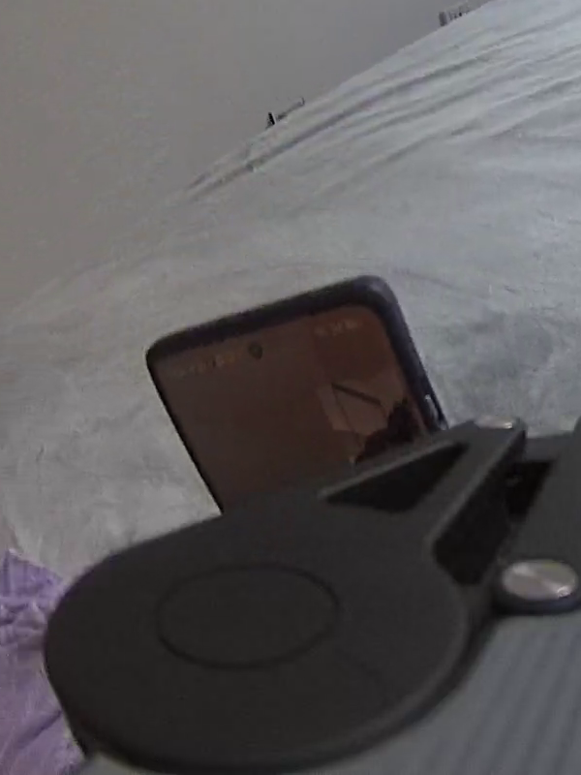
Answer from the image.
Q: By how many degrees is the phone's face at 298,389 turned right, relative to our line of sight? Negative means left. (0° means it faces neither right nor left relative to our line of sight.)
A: -20
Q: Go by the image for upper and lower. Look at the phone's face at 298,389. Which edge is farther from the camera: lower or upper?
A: The lower edge
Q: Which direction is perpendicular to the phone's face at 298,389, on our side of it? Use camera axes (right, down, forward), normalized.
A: [-0.33, 0.39, -0.86]
